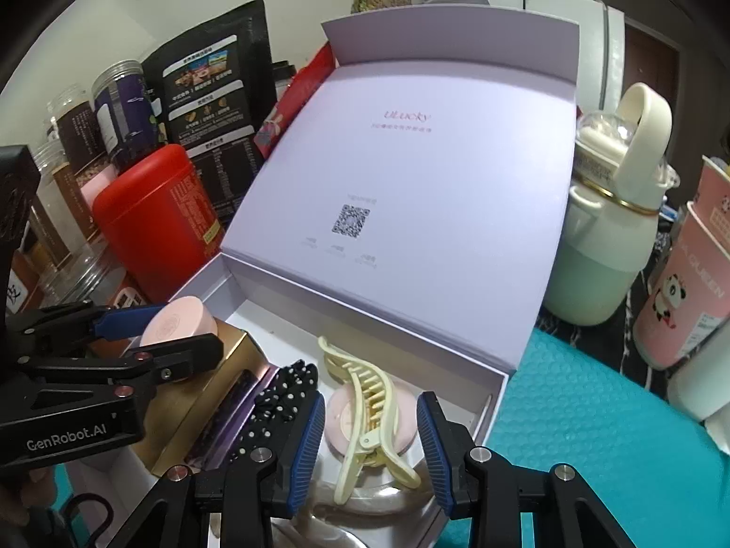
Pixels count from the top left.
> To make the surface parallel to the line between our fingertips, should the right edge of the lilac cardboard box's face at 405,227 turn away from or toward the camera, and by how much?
Turn it 22 deg away from the camera.
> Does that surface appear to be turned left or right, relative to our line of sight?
Left.
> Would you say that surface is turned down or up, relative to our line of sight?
Up.
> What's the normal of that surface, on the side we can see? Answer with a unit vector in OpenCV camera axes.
x=-0.38, y=-0.30, z=-0.87
